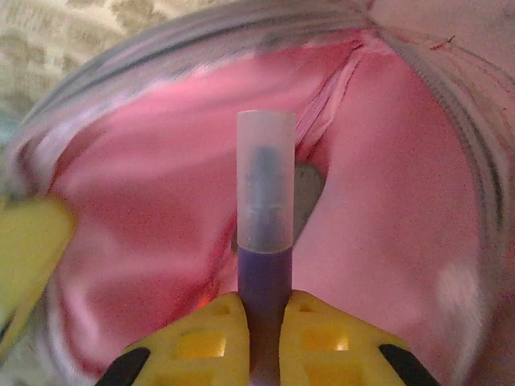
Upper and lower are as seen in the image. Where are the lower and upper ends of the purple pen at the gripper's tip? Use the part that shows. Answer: x=262, y=385 and x=266, y=110
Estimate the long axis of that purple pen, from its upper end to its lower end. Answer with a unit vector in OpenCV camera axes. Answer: [-0.01, 1.00, 0.04]
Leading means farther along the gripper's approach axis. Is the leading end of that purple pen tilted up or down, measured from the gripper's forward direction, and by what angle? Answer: Up by 67 degrees.
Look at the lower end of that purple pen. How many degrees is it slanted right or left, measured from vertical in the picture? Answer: Left by 1 degree.
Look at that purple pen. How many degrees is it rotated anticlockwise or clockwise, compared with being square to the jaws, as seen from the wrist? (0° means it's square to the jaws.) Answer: Clockwise by 2 degrees.
